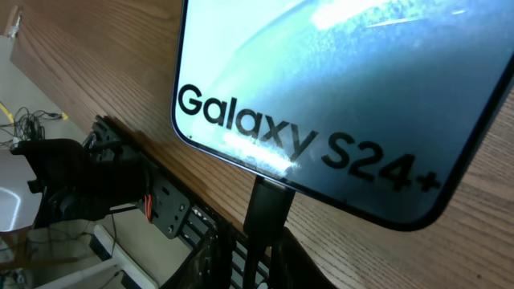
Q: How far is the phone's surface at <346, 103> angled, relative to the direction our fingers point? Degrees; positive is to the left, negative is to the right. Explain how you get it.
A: Normal (right, down, forward): [-0.41, 0.21, -0.89]
Fingers: [0.00, -0.42, 0.91]
Result: 25
